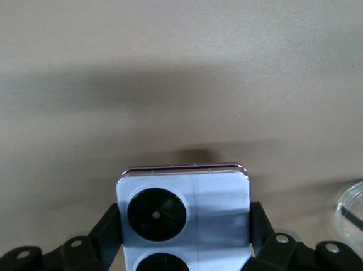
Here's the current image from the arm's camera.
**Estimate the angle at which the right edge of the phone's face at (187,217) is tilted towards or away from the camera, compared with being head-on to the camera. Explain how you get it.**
Normal (right, down, forward): x=-0.04, y=0.21, z=-0.98
Result: 1 degree towards.

